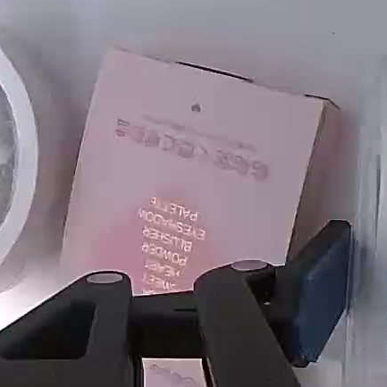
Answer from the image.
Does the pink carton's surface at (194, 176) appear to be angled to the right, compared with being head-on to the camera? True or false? False.
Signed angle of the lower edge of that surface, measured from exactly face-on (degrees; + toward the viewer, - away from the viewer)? 3
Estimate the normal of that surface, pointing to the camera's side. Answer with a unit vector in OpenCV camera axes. [-0.51, -0.02, -0.86]
